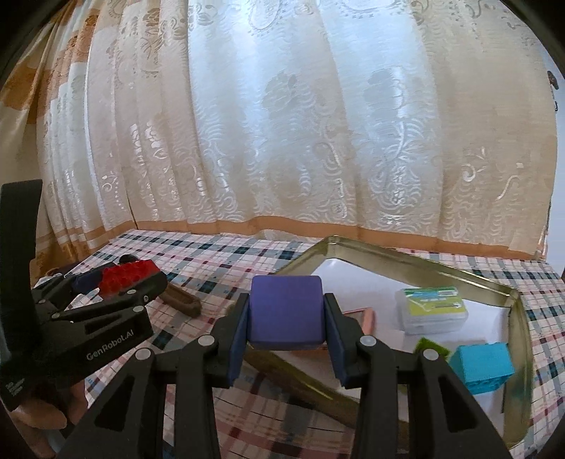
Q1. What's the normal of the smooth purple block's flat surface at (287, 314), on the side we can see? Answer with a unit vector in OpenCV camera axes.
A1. [-0.03, -0.65, -0.76]

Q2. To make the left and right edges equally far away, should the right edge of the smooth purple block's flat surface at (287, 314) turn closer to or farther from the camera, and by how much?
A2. Turn it farther from the camera by 1 deg

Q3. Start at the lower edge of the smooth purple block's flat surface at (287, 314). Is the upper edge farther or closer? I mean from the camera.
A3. Farther

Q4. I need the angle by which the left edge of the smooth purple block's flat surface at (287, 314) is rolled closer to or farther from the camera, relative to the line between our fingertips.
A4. Farther by 1 deg

